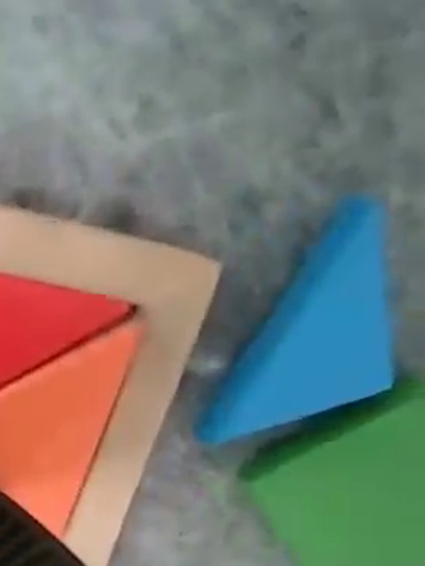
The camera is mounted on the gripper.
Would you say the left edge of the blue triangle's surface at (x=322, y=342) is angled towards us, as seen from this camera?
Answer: Yes.
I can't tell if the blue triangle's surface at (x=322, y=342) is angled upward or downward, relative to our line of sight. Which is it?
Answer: Down.
